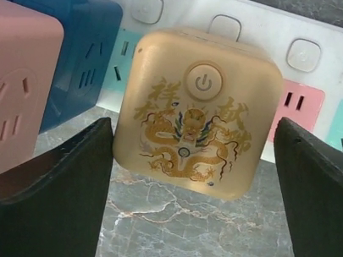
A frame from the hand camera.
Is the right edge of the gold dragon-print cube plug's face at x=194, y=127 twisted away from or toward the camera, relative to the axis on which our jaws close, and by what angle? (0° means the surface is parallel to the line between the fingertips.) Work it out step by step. Normal (right, down, forward): x=-0.15, y=0.28, z=-0.95
Line between the fingertips: x=1.00, y=0.00, z=-0.07
Result: Toward the camera by 4 degrees
